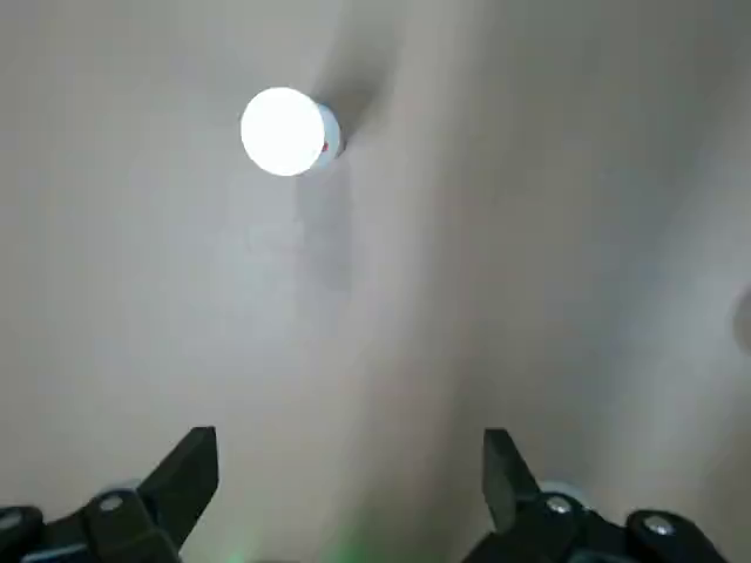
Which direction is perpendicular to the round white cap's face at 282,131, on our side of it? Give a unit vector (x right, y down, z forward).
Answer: (-0.03, 0.28, -0.96)
